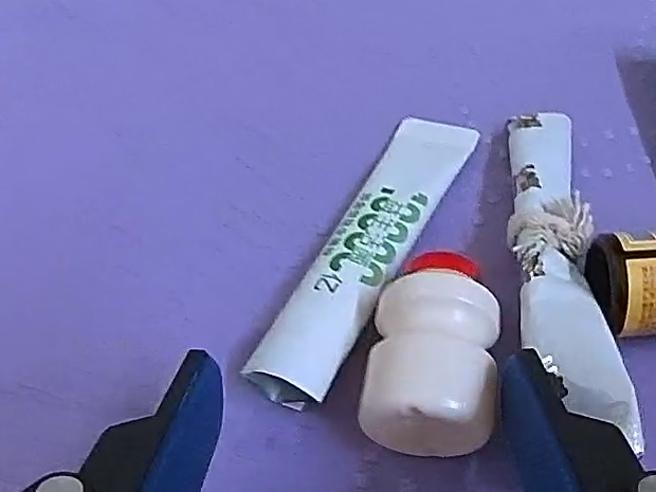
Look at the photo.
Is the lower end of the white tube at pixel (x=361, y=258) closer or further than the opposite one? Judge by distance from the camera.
closer
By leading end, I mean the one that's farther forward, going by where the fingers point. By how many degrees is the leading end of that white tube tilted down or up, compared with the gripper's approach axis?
up by 29°
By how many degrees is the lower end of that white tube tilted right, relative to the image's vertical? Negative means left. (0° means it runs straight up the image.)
-31
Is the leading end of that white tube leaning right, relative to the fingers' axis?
yes
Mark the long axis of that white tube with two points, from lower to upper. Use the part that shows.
(x=273, y=401) and (x=448, y=113)
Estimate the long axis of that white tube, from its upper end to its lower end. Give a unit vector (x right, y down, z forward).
(-0.45, 0.67, -0.59)
